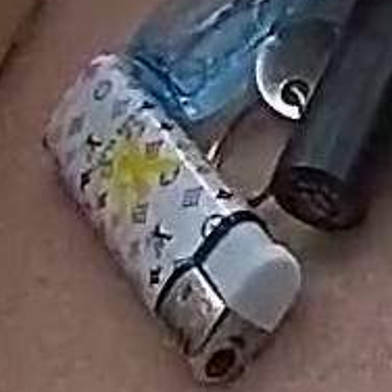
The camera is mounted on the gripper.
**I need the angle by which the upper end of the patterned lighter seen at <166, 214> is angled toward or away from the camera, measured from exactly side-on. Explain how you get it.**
Ends: upper <73, 75>; lower <265, 350>
Axis, lower to upper (right, down, forward): (-0.39, -0.48, 0.78)
Result: Away by 53°

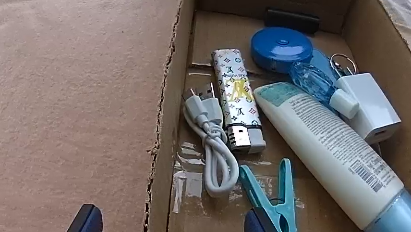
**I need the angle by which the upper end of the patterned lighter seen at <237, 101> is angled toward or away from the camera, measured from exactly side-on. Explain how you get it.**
Ends: upper <224, 48>; lower <249, 155>
Axis, lower to upper (right, down, forward): (-0.12, -0.84, 0.53)
Result: Away by 35°

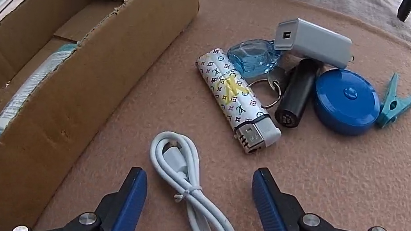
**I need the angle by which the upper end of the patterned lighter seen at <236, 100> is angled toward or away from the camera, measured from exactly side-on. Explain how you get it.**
Ends: upper <204, 53>; lower <266, 147>
Axis, lower to upper (right, down, forward): (-0.40, -0.74, 0.54)
Result: Away by 34°

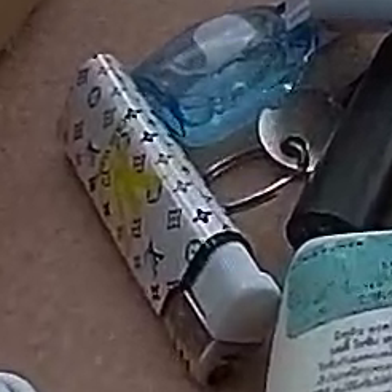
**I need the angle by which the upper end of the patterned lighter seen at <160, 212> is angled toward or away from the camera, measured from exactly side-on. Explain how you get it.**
Ends: upper <78, 64>; lower <247, 359>
Axis, lower to upper (right, down, forward): (-0.39, -0.61, 0.69)
Result: Away by 46°

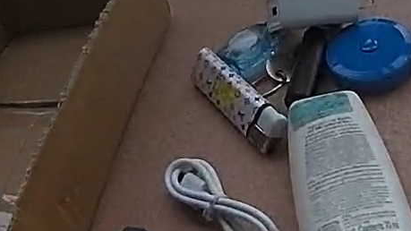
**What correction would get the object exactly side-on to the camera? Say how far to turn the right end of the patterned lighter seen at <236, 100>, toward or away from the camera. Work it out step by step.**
Ends: right <280, 141>; left <192, 59>
Axis, left to right (right, down, forward): (0.50, 0.52, -0.70)
Result: Turn it away from the camera by 44°

